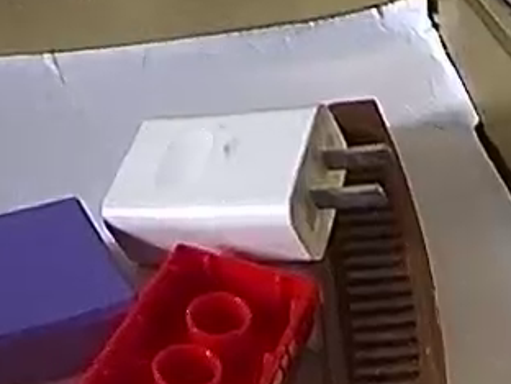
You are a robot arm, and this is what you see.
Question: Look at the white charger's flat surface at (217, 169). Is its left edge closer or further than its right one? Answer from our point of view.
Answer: Further.

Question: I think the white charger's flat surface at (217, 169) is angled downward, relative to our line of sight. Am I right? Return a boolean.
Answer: False

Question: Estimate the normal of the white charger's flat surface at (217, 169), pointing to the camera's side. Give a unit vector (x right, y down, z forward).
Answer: [-0.35, -0.65, -0.67]

